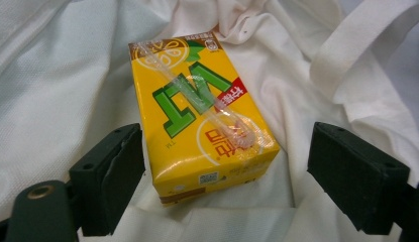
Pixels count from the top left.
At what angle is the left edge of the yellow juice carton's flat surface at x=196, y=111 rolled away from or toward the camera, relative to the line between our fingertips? 4° toward the camera
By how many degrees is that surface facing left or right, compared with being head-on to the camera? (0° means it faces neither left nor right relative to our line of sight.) 3° right
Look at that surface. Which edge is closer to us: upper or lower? the lower edge
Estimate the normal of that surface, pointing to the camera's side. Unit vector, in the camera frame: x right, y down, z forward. (0.09, -0.56, -0.82)
